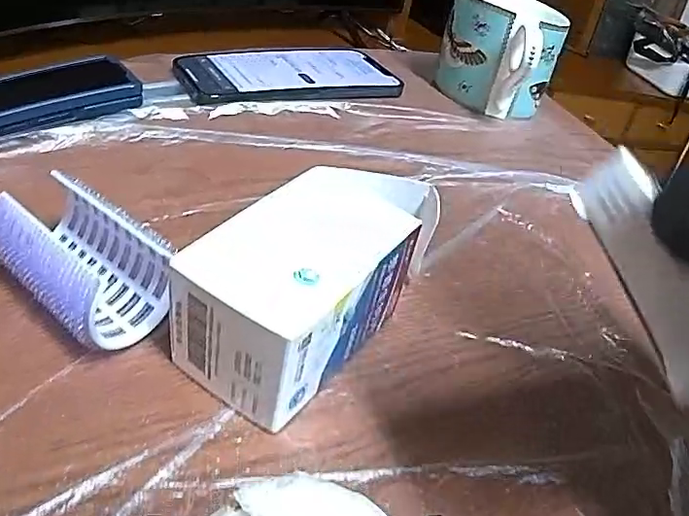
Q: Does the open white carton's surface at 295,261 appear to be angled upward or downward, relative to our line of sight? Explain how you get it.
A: Normal (right, down, forward): (0.22, -0.74, -0.64)
Result: Up.
